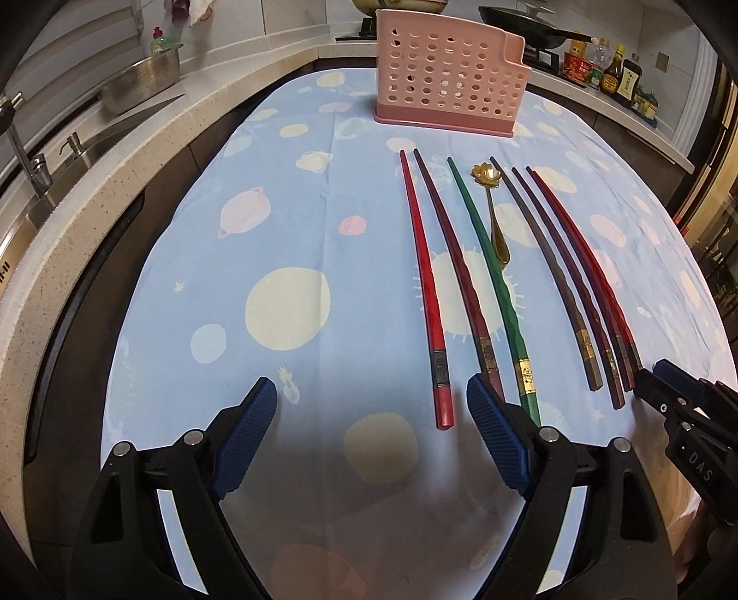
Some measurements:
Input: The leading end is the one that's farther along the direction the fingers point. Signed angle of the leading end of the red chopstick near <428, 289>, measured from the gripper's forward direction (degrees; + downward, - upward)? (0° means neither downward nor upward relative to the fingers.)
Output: -43
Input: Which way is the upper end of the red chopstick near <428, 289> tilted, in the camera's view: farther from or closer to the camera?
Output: Farther
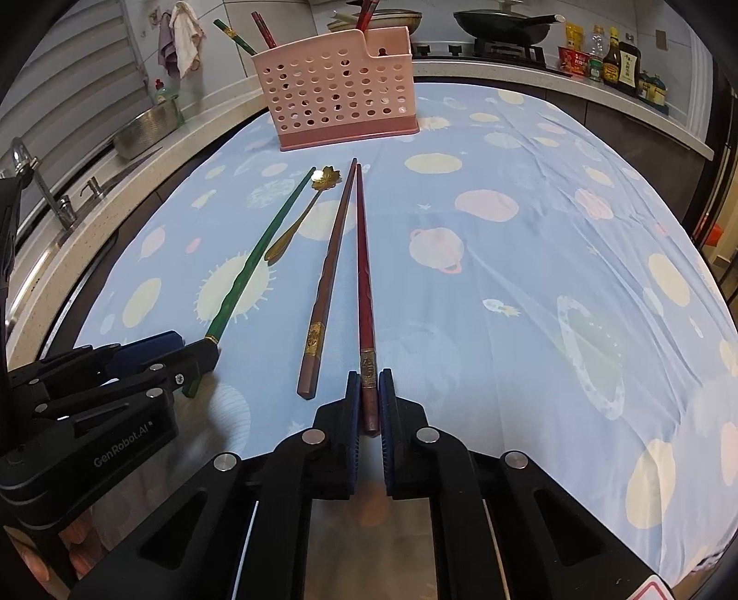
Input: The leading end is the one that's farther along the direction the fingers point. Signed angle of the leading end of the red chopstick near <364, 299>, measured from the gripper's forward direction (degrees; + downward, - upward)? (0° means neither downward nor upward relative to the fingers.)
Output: -38
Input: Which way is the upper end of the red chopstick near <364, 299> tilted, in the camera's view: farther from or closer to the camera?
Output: Farther
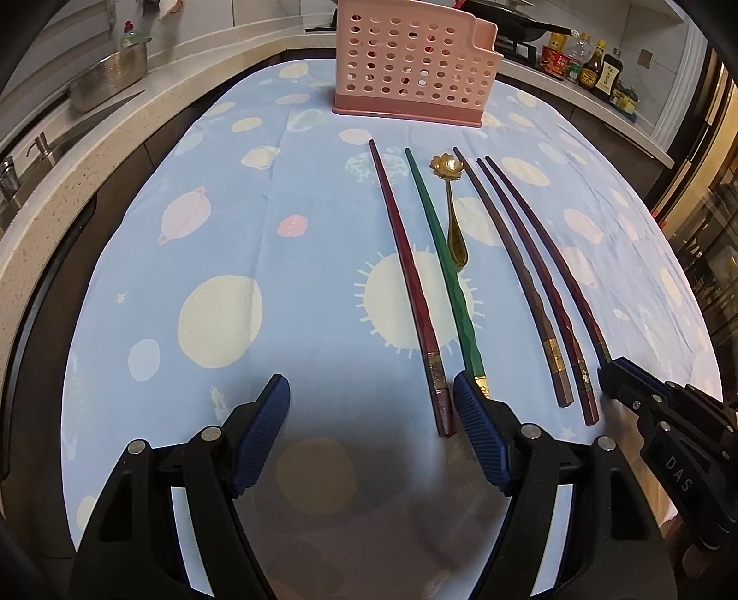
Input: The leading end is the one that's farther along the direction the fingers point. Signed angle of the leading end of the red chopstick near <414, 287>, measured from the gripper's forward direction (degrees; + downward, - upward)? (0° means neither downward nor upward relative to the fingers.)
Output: -45
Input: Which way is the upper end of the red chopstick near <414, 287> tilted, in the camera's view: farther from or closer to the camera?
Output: Farther
